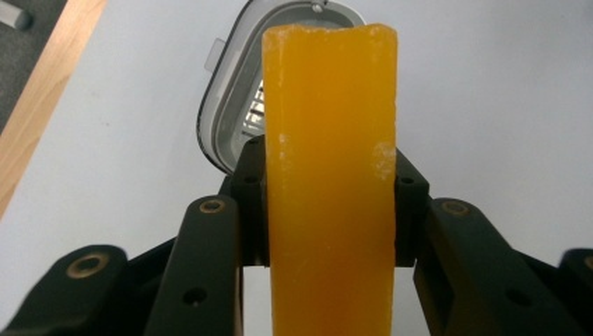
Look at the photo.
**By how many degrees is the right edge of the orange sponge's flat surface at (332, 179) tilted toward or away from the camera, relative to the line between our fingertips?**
2° away from the camera.

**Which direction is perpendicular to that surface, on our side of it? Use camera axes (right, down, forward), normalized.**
x=0.03, y=0.09, z=-1.00

